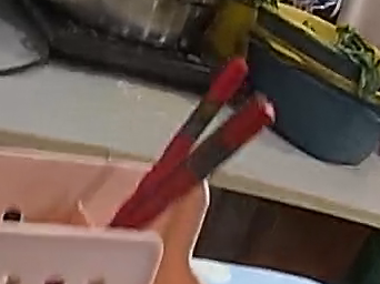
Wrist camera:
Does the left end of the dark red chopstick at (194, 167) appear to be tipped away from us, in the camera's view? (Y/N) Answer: Y
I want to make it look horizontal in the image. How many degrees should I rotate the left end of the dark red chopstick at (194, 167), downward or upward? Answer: turn it 40 degrees upward
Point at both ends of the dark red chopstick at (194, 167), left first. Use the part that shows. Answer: (115, 231) and (270, 102)
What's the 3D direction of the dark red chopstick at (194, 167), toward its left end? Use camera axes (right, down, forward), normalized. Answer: (-0.69, 0.57, 0.45)
